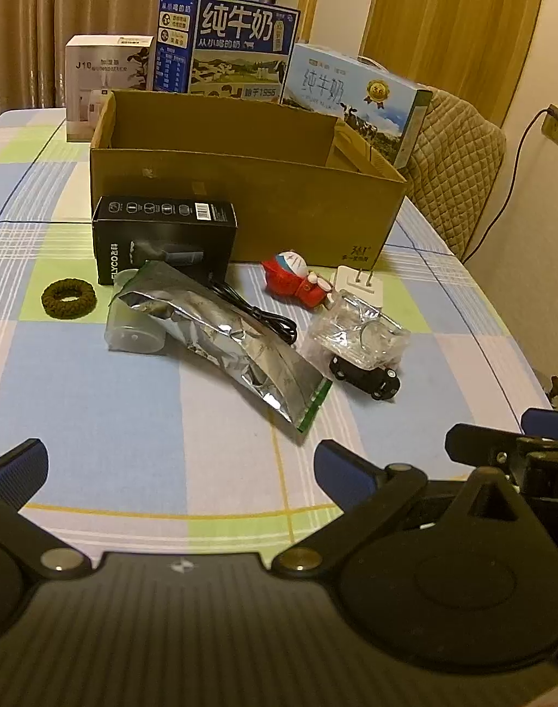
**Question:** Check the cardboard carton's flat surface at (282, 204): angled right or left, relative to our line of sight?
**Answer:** right

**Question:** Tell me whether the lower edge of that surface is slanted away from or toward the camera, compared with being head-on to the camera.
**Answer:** away from the camera

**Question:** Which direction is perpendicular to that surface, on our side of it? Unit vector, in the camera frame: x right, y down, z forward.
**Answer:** (0.22, 0.79, -0.58)

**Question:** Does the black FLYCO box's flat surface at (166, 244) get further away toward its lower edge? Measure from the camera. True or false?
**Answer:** true

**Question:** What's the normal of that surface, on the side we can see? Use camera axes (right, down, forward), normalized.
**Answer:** (0.22, 0.75, -0.62)

